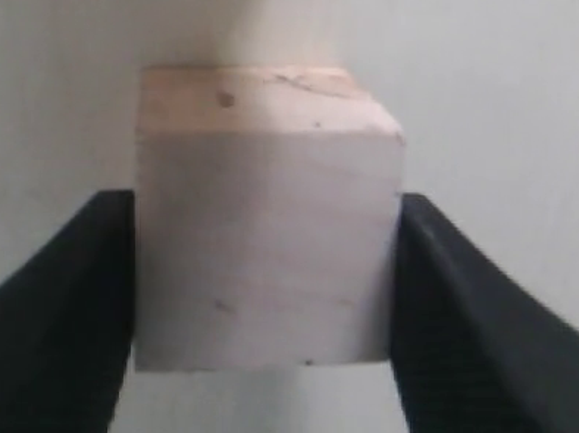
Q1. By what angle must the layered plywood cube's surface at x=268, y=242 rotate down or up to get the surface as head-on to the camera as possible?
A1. turn it 23° up

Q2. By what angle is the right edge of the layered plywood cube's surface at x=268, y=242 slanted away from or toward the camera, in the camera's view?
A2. 9° away from the camera

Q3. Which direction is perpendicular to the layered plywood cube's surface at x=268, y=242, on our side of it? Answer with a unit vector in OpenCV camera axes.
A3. (0.17, 0.36, -0.92)

